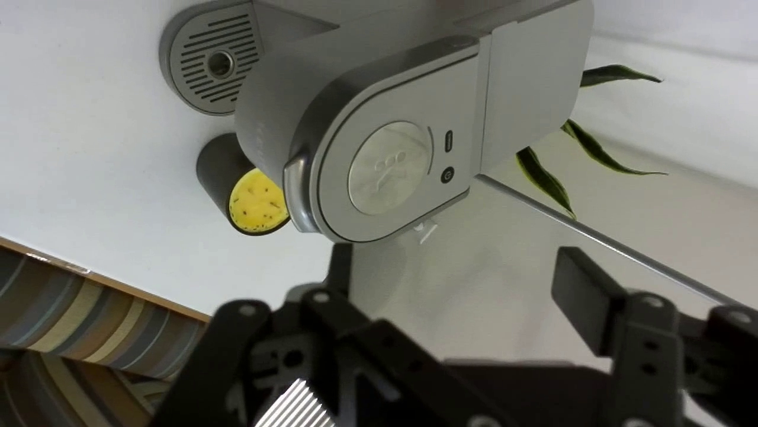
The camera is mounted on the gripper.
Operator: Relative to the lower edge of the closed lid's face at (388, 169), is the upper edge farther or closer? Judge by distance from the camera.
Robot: Closer
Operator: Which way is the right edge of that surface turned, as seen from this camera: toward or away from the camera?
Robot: Away
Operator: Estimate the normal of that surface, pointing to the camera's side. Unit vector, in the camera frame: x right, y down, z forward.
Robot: (0.66, 0.42, -0.62)
